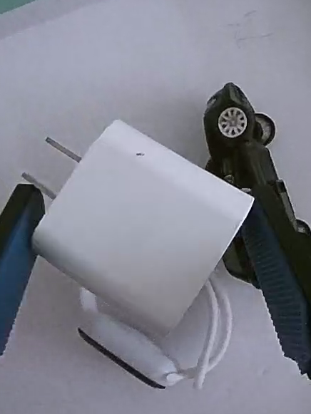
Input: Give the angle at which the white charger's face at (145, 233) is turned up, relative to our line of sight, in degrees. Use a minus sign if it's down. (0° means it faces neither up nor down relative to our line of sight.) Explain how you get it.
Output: Normal (right, down, forward): x=-0.07, y=-0.08, z=-0.99
Result: 1
